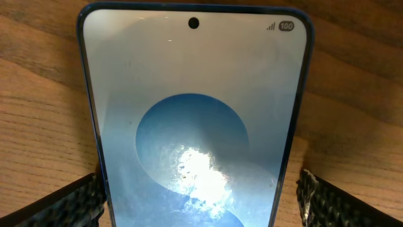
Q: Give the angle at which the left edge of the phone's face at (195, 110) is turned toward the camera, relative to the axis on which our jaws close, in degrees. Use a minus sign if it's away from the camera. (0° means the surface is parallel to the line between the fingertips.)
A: 0
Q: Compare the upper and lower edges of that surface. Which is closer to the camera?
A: Upper
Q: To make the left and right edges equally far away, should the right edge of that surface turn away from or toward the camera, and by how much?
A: Turn it 2 degrees away from the camera
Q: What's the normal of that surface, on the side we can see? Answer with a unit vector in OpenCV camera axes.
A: (-0.01, 0.35, -0.94)
